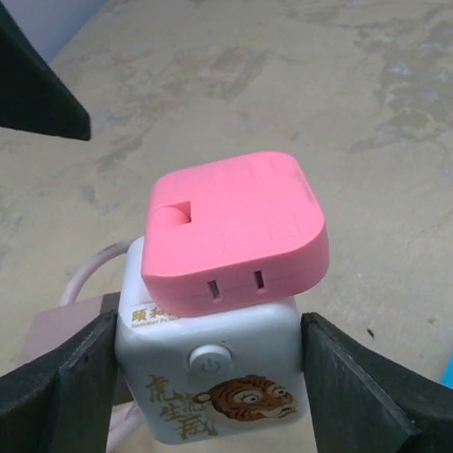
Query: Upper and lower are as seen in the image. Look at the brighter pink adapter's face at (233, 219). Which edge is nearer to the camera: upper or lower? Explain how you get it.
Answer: Normal (right, down, forward): (-0.22, -0.77, -0.60)
Result: the lower edge
